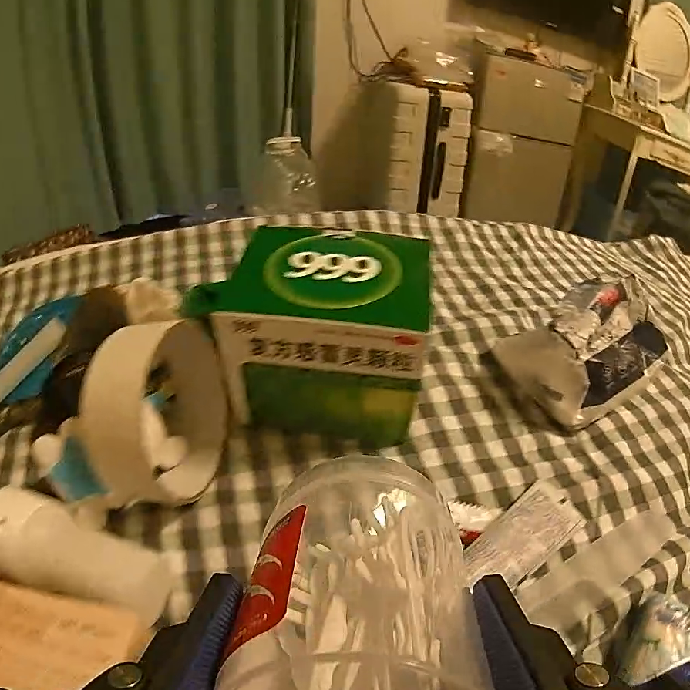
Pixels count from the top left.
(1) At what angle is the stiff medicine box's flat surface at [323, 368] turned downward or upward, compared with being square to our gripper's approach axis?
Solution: 39 degrees downward.
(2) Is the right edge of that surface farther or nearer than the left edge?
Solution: Nearer.
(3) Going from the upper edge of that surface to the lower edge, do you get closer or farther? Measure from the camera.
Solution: Farther.
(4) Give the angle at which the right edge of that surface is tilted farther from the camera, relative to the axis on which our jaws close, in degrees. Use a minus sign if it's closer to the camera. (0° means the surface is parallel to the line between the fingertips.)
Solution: -6
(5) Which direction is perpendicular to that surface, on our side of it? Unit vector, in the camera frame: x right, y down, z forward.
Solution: x=-0.12, y=0.64, z=-0.76
